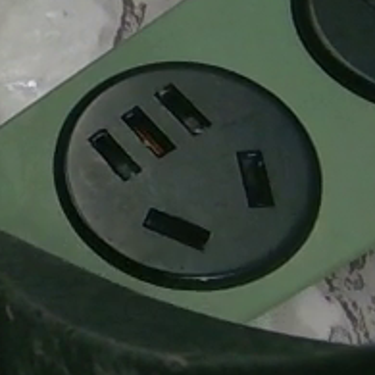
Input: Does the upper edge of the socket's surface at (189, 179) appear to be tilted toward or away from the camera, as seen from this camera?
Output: Away from the camera.
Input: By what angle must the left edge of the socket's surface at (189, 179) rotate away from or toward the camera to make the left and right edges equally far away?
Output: Turn it away from the camera by 5°.
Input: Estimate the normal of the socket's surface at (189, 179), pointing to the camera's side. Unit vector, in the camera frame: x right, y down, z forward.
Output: [0.08, -0.21, -0.97]
